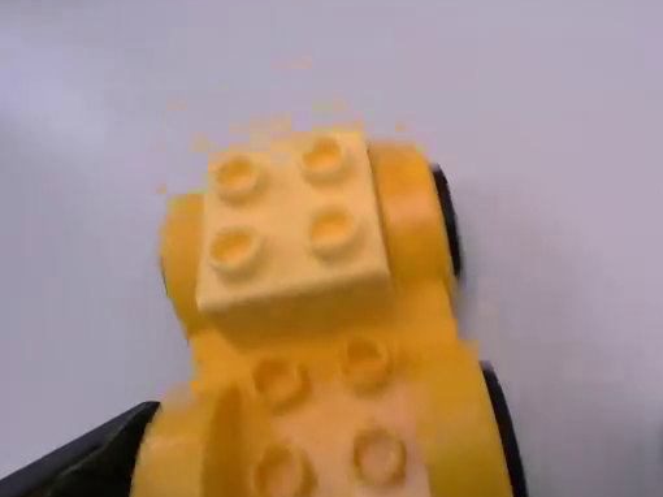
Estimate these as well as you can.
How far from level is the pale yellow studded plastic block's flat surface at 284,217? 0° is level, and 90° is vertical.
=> 3°.
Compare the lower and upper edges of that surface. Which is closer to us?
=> The lower edge.
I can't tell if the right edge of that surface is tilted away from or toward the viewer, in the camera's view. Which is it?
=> Toward.
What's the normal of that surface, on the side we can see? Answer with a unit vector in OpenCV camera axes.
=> (-0.20, -0.52, -0.83)
